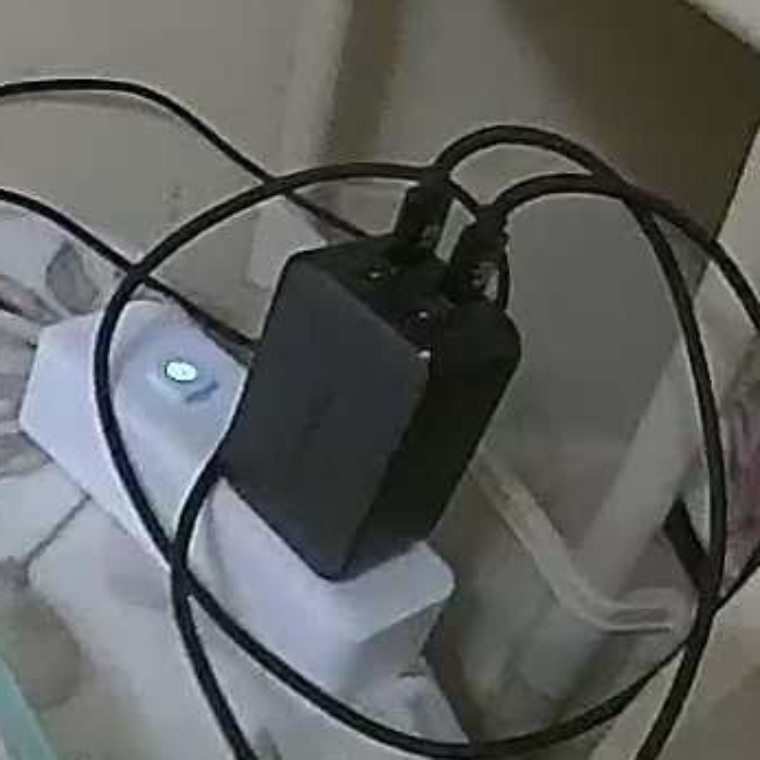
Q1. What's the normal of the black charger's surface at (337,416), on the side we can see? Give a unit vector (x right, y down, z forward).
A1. [-0.56, 0.26, -0.79]

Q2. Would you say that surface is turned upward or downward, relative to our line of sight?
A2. down

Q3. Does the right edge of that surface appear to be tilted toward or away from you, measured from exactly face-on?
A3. toward

